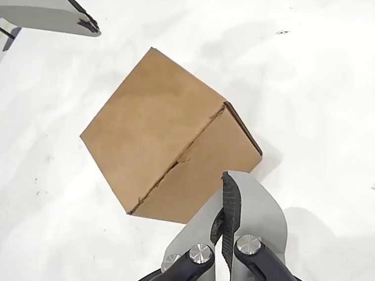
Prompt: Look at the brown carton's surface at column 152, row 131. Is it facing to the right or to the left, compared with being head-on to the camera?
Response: to the left

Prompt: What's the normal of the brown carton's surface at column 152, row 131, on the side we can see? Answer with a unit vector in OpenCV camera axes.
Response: [-0.54, -0.35, -0.77]

